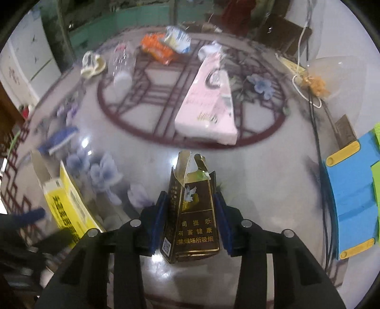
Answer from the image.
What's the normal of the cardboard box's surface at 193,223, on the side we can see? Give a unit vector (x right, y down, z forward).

x=-0.09, y=-0.36, z=-0.93

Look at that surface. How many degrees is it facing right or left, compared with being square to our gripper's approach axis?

6° left

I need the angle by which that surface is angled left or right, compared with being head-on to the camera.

3° left

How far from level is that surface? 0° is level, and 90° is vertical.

10°

